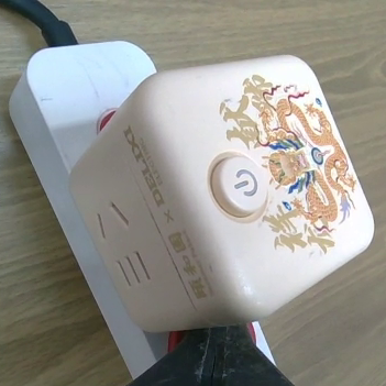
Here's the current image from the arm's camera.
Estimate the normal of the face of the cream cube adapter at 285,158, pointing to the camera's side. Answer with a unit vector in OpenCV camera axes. x=0.44, y=-0.27, z=-0.86
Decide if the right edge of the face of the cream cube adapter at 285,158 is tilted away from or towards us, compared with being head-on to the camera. Away.
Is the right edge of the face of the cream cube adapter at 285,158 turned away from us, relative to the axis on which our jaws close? Yep.
